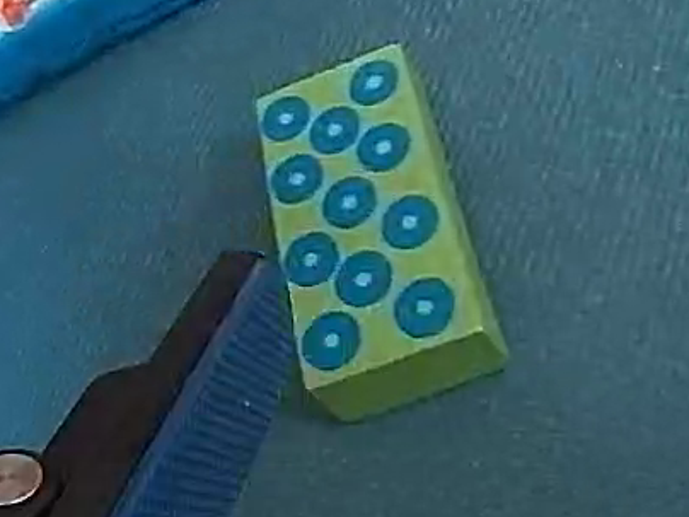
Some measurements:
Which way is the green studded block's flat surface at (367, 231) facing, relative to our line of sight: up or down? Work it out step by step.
Normal (right, down, forward): x=-0.38, y=-0.46, z=-0.80
Result: up
